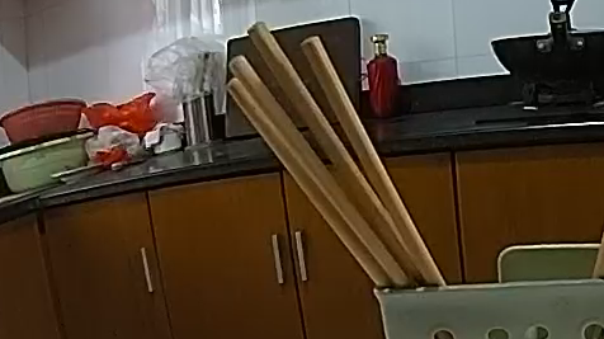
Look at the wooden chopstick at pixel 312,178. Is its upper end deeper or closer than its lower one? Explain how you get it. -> Ends: upper 229,63; lower 399,291
Axis, lower to upper (right, down, forward): (-0.59, -0.76, -0.26)
Result: closer
